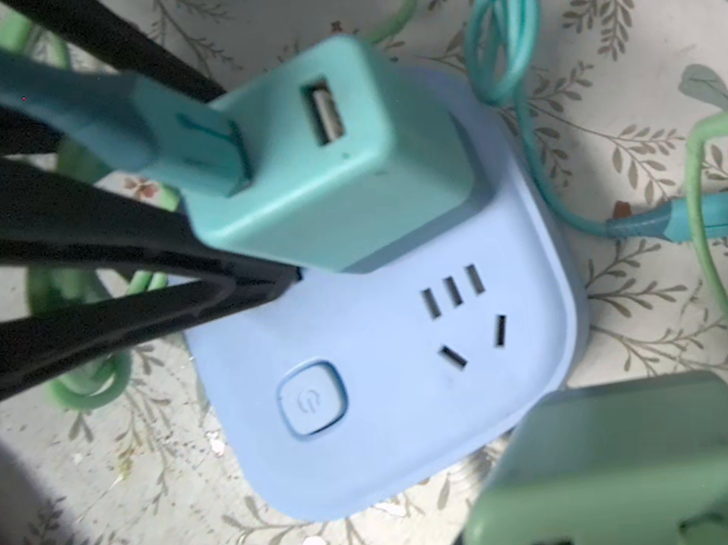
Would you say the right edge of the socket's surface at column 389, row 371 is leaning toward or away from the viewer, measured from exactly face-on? Toward
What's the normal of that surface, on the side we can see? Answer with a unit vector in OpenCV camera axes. x=-0.49, y=0.00, z=-0.87
